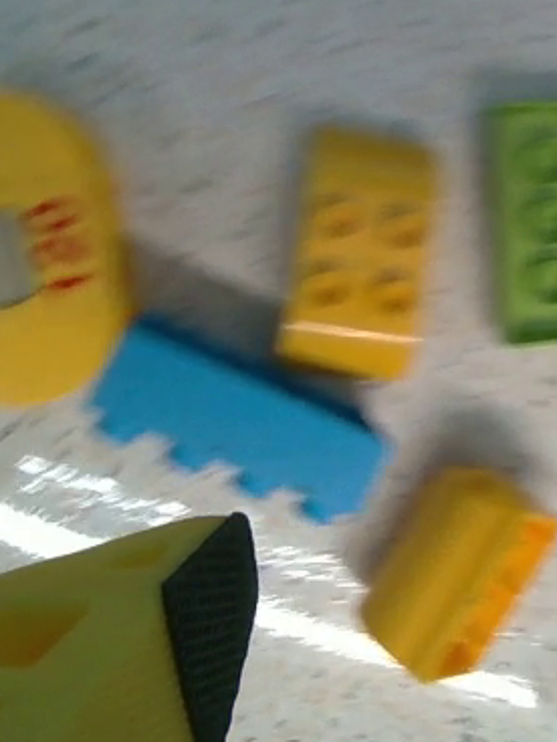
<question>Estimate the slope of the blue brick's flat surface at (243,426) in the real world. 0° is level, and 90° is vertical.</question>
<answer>2 deg</answer>
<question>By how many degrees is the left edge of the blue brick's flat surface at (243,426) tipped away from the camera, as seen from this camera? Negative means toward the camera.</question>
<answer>-2</answer>
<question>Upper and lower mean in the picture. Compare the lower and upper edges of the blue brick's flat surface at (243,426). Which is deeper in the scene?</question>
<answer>the lower edge</answer>
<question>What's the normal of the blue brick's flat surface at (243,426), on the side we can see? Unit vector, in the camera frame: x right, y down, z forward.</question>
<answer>(0.07, 0.23, -0.97)</answer>
